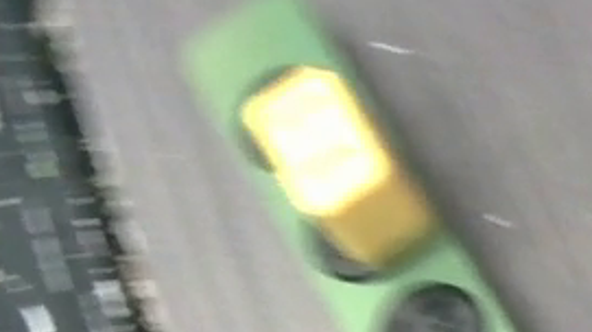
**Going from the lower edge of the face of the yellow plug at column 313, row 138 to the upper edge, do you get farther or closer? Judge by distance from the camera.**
Farther.

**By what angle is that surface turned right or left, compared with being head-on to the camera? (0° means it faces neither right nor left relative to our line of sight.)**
26 degrees left.

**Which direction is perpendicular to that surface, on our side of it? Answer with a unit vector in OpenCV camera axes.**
x=-0.41, y=-0.41, z=-0.81

